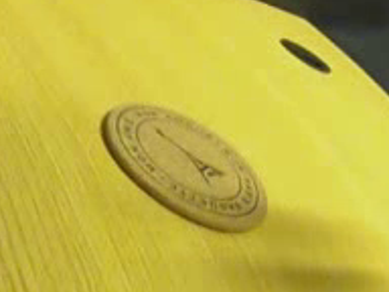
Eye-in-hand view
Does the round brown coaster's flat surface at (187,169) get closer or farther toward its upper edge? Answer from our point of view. farther
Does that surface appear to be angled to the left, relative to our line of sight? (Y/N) N
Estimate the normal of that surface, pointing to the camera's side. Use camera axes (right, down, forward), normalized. [0.51, -0.73, -0.46]
